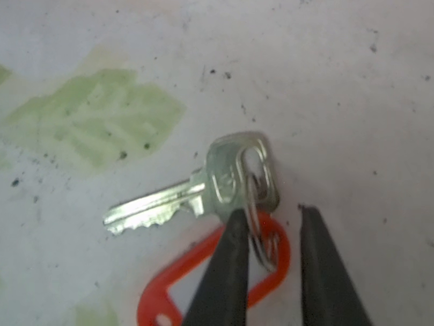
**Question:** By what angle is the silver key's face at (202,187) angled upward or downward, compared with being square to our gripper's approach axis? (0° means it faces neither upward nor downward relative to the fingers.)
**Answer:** 36° upward

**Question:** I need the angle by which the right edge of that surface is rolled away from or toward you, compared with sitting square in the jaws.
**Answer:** 1° toward me

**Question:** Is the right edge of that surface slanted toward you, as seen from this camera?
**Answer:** Yep

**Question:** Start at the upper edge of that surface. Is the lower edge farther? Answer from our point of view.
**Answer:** Yep

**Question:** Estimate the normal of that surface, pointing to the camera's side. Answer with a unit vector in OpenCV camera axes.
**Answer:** x=-0.15, y=0.18, z=-0.97

